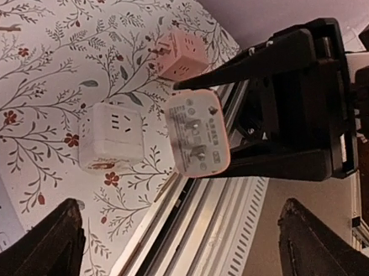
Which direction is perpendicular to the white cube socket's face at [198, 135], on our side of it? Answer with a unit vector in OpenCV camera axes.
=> [-0.13, 0.20, -0.97]
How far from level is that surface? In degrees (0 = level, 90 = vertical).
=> 58 degrees
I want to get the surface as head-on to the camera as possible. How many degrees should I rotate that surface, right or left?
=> turn it 5 degrees right
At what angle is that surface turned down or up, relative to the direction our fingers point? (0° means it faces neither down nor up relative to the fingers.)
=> 27 degrees up
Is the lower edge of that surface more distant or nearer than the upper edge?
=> more distant
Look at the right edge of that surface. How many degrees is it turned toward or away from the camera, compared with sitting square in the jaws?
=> 8 degrees toward the camera
